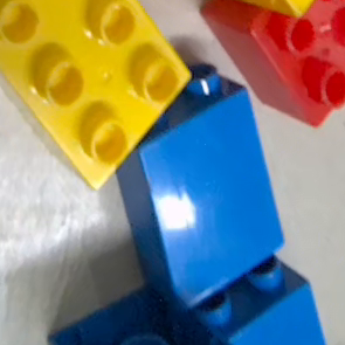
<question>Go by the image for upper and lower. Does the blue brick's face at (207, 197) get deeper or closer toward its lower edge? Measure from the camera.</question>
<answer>deeper</answer>
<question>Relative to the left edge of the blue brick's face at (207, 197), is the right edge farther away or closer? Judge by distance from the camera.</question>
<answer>farther away</answer>
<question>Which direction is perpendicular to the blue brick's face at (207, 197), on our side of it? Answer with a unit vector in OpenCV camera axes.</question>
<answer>[0.54, 0.31, -0.78]</answer>
